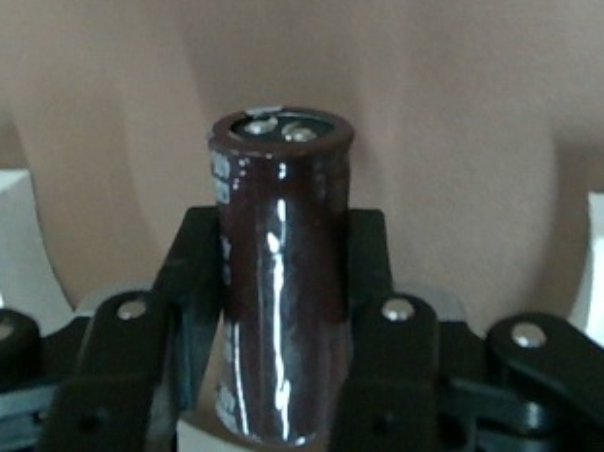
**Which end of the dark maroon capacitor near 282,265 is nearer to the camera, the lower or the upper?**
the upper end

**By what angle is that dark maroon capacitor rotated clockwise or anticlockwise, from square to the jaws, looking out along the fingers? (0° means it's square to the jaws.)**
2 deg clockwise

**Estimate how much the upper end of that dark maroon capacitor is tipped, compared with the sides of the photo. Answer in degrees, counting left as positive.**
-1

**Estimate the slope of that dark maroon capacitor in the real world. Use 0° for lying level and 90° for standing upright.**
0 deg

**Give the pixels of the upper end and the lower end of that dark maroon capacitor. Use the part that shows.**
283,107 and 280,445

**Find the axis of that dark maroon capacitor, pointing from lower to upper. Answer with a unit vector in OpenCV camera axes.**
(0.01, -0.90, -0.43)

